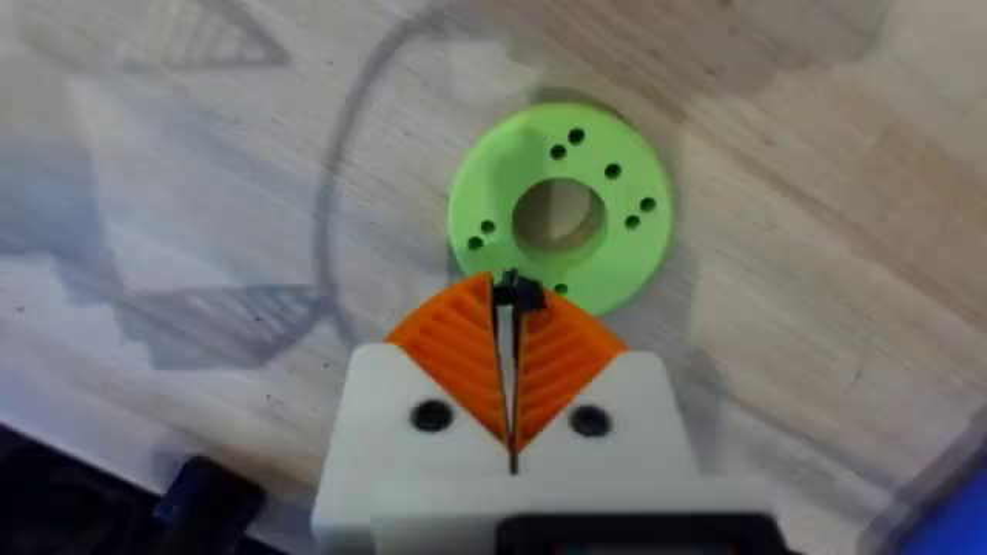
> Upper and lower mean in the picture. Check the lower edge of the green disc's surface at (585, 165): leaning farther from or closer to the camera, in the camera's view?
farther
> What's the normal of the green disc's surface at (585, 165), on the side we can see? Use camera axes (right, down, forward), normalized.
[-0.07, 0.42, -0.90]
